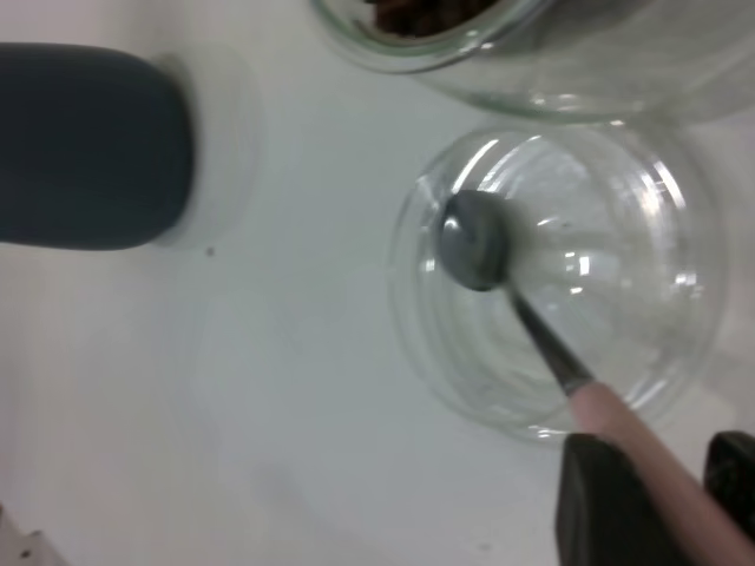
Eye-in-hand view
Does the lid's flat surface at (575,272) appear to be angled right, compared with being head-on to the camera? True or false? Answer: False
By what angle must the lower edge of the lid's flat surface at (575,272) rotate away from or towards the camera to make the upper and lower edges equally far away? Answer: Turn it 3 degrees towards the camera
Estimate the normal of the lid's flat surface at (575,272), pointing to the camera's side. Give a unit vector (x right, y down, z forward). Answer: (-0.74, 0.06, -0.67)
